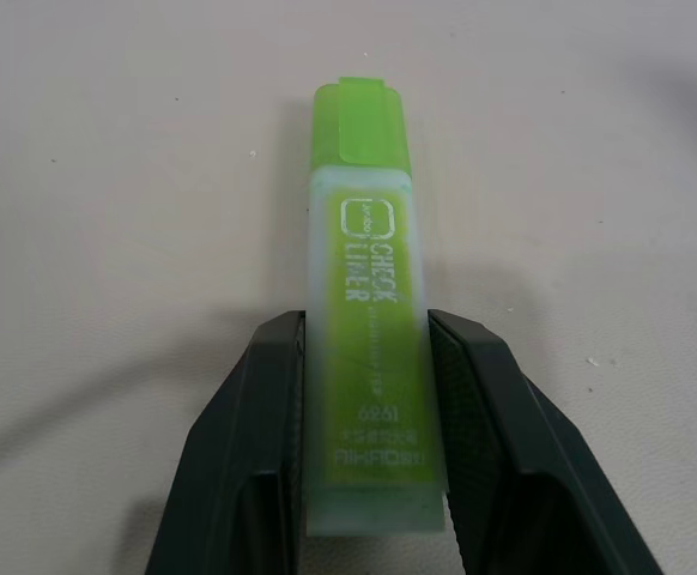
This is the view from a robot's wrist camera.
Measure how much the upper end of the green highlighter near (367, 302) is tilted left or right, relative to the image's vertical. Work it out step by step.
Ends: upper (357, 76); lower (376, 535)
Result: 2° left
